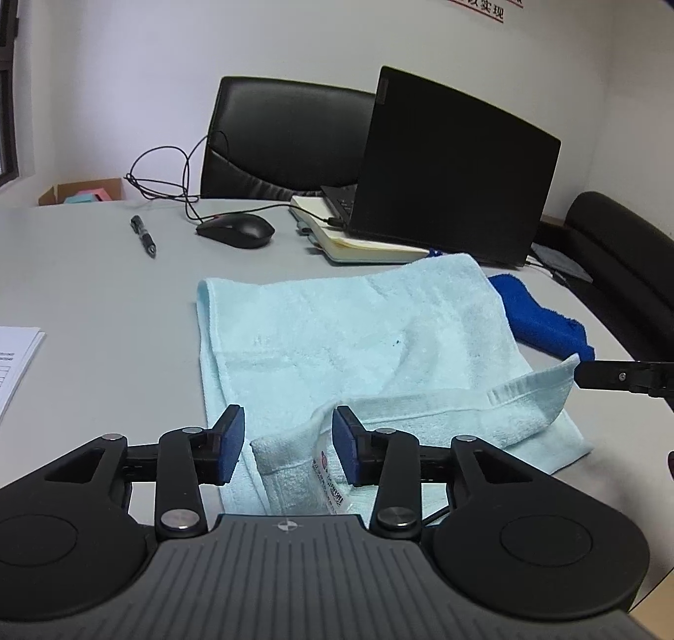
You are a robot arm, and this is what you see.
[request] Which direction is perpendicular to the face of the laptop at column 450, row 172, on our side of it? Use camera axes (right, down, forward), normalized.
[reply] x=0.21, y=0.55, z=-0.81
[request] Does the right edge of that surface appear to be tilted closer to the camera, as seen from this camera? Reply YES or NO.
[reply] NO
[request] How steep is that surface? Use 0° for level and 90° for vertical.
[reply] 87°
